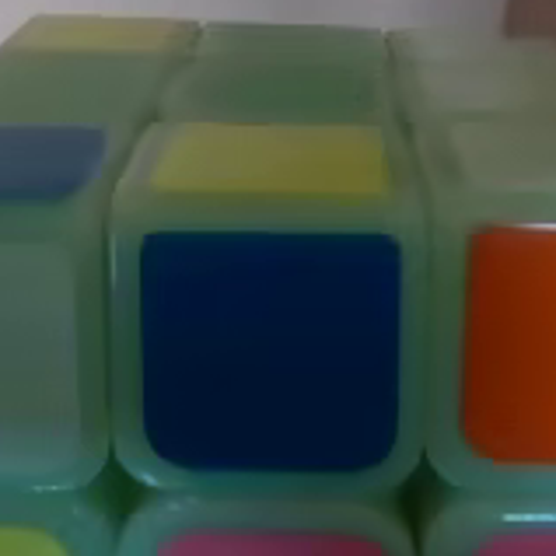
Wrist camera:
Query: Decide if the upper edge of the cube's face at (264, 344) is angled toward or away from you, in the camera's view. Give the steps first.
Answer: Normal (right, down, forward): (-0.02, 0.40, -0.91)
Result: Toward
